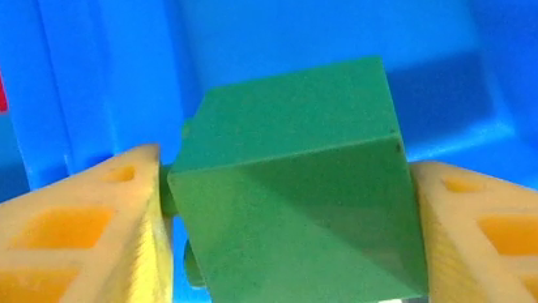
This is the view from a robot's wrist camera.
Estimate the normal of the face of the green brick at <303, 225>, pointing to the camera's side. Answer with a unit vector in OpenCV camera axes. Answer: x=-0.07, y=0.53, z=-0.85
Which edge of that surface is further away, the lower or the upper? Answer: Lower.
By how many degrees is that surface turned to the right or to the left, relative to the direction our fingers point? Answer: 1 degree left.
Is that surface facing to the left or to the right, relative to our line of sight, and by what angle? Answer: 1 degree left.
